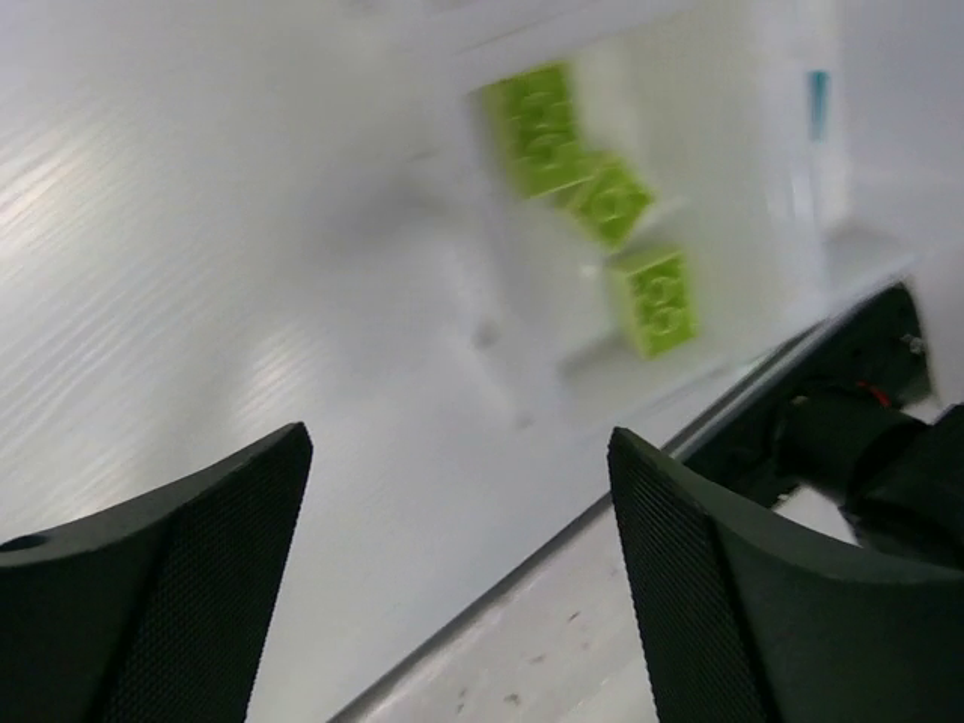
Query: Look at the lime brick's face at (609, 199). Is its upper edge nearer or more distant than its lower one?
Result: Nearer.
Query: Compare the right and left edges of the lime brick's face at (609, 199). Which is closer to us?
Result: Left.
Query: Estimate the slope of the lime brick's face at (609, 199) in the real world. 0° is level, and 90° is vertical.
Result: 21 degrees.
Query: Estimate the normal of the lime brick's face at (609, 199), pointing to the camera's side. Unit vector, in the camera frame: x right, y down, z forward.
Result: x=0.11, y=0.62, z=-0.78
